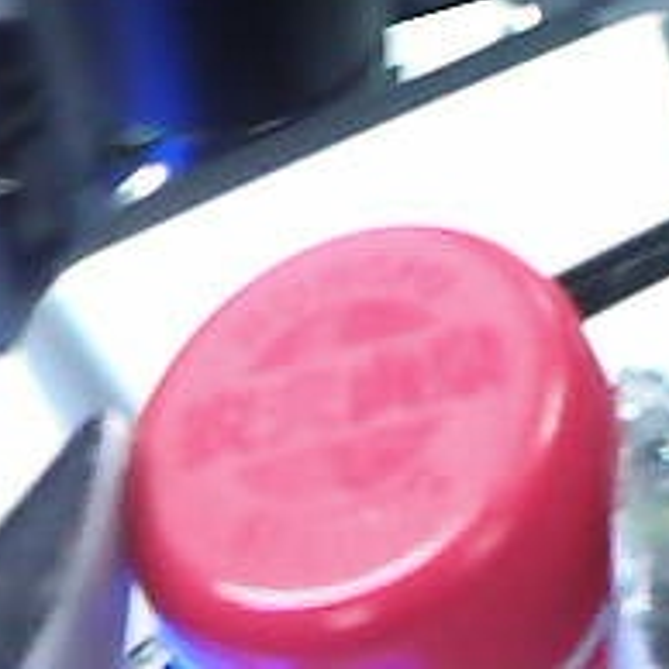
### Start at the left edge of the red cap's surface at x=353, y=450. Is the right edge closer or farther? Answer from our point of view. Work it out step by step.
Normal (right, down, forward): [-0.19, -0.66, -0.73]
Result: closer

